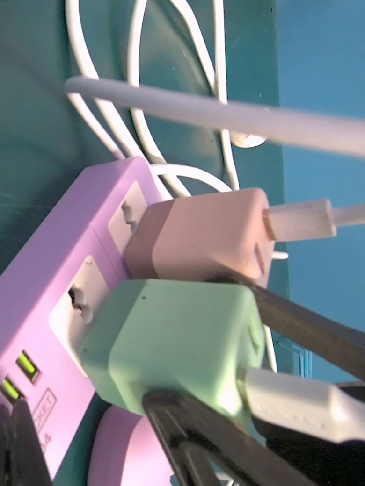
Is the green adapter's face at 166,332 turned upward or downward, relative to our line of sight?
up
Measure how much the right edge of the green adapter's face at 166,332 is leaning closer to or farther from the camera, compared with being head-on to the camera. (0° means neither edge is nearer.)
closer by 15 degrees
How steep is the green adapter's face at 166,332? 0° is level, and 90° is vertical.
88 degrees
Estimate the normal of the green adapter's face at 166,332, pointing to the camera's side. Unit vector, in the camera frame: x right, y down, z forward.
(-0.21, -0.78, -0.59)
